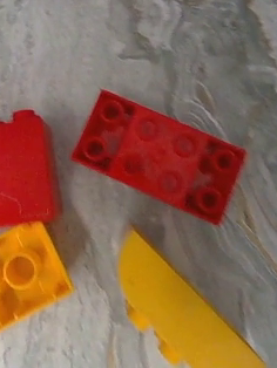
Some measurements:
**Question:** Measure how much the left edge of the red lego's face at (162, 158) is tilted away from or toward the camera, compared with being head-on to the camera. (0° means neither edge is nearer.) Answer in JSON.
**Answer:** {"direction": "toward", "degrees": 6}

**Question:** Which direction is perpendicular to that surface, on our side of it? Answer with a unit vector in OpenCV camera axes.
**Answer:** (0.06, 0.01, -1.00)

